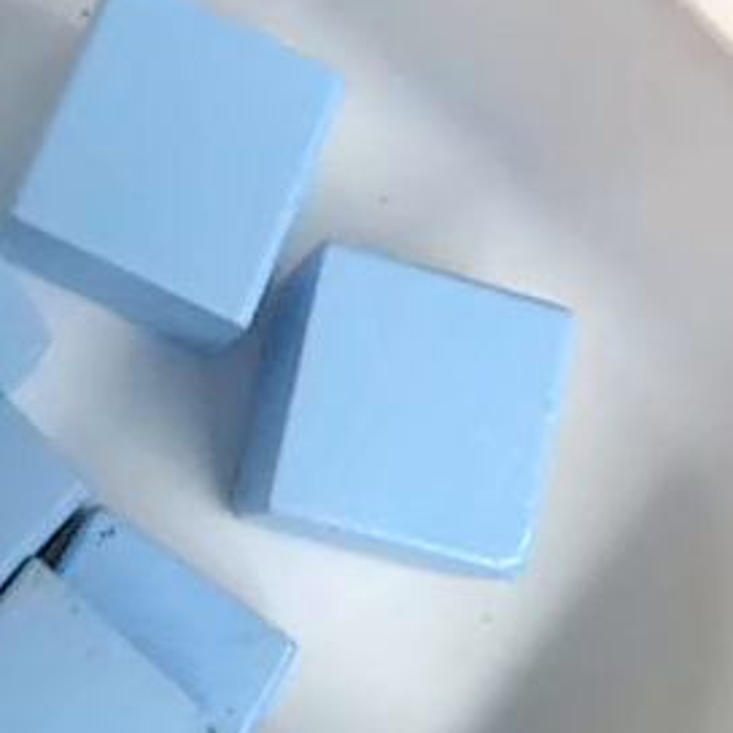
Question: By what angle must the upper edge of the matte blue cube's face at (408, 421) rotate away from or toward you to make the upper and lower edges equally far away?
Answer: turn it toward me by 3°

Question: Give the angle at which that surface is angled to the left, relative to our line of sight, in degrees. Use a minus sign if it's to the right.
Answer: -14

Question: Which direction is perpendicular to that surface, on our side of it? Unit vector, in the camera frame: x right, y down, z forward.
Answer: [0.21, -0.08, -0.97]

